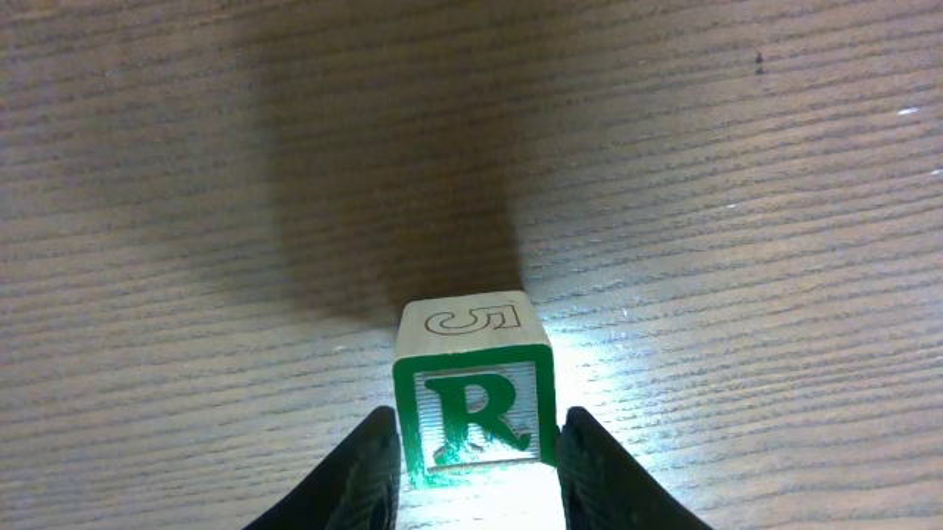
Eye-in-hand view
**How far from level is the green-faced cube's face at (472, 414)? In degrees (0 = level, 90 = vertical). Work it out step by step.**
Normal (right, down, forward): x=0.04, y=0.18, z=-0.98
Up: x=0.05, y=0.27, z=-0.96
Result: 5°.

